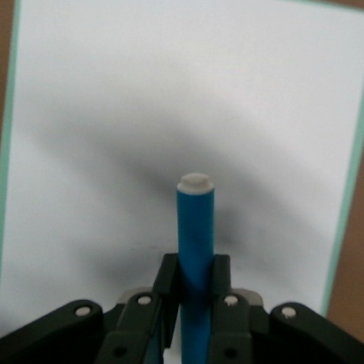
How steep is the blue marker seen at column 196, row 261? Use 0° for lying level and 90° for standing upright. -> 3°
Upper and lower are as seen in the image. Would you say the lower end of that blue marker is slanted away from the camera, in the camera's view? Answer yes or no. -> Yes
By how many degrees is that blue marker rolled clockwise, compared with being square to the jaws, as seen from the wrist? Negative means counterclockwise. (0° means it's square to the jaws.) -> 1
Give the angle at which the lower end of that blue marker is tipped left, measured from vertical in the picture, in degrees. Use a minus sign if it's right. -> 0
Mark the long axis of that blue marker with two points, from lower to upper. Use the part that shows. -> column 196, row 363 and column 196, row 173
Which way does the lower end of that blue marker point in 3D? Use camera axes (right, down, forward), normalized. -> (0.01, 0.97, 0.26)
